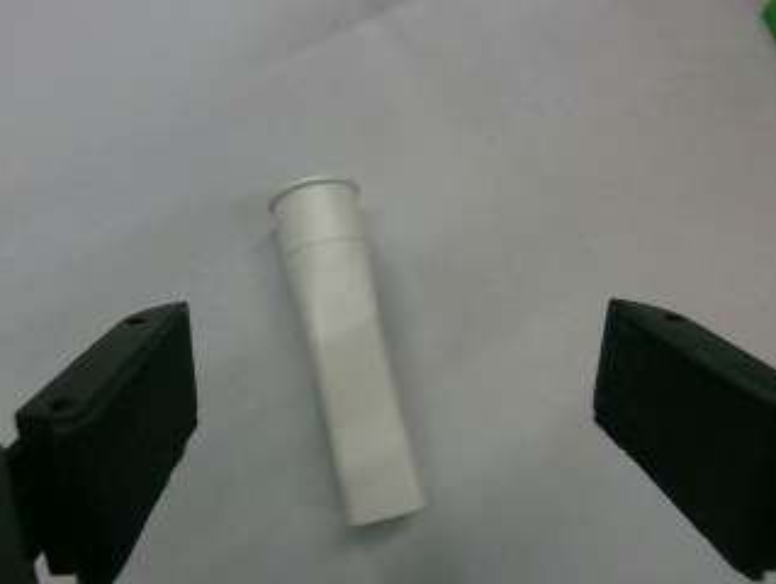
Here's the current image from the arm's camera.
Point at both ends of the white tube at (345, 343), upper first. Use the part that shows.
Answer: (309, 177) and (383, 519)
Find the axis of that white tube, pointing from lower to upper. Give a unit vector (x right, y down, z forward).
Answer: [-0.23, -0.95, 0.19]
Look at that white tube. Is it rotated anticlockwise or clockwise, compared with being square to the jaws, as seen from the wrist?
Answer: anticlockwise
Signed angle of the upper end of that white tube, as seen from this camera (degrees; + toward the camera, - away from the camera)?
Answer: -8
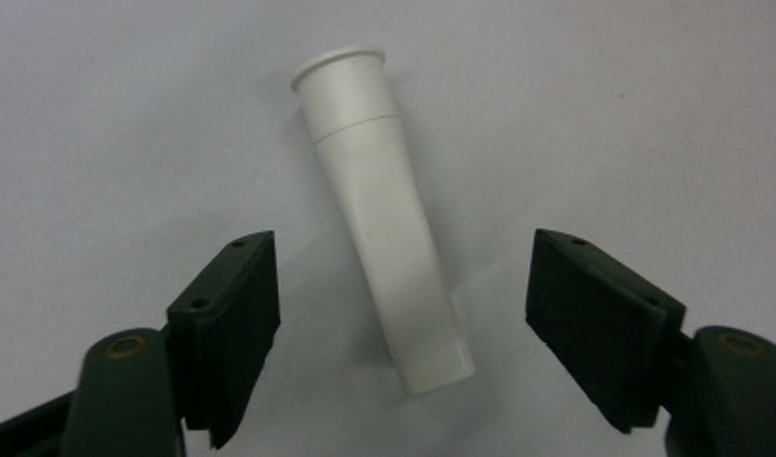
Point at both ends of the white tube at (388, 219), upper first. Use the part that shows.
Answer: (333, 52) and (441, 386)
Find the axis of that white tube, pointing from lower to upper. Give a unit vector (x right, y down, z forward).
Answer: [-0.31, -0.95, -0.06]
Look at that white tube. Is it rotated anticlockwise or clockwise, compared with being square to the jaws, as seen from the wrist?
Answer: anticlockwise
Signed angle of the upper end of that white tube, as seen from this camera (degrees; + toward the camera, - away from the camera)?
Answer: 3
